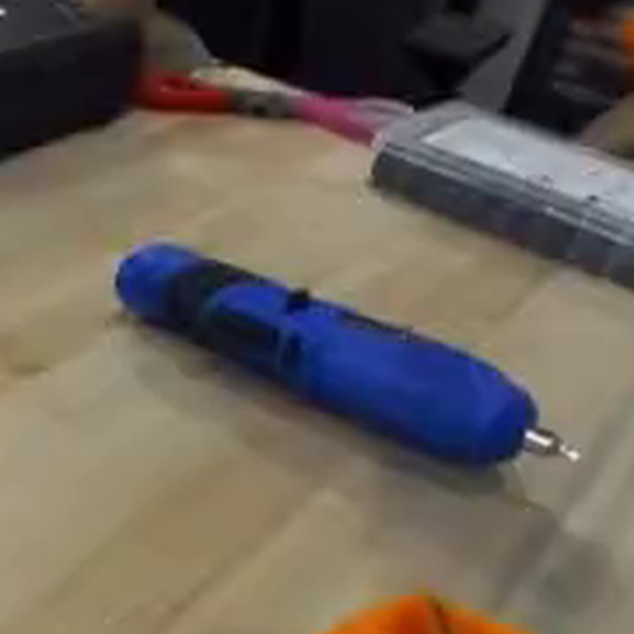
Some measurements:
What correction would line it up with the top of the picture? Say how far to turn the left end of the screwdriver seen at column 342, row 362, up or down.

Turn it down by 23 degrees

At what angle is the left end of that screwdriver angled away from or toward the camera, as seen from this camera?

Away from the camera by 19 degrees

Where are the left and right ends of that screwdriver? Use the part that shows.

column 118, row 269 and column 575, row 459

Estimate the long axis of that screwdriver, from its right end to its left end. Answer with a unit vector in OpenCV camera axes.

x=-0.87, y=-0.36, z=0.35

